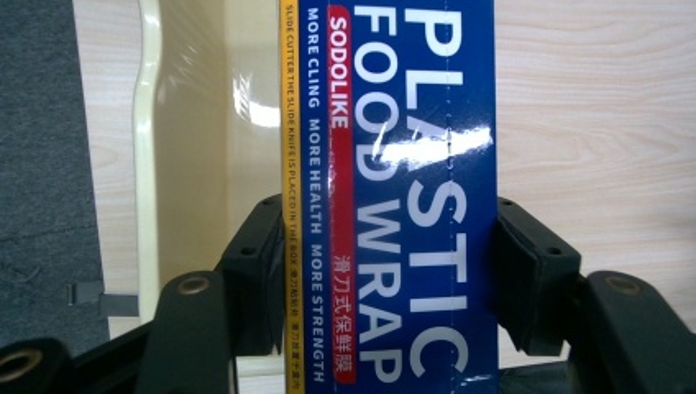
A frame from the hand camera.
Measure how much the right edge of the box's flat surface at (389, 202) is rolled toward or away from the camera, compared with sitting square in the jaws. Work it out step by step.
Normal (right, down, forward): x=0.08, y=-0.01, z=-1.00
Line between the fingertips: x=1.00, y=0.00, z=0.00
Result: away by 5 deg
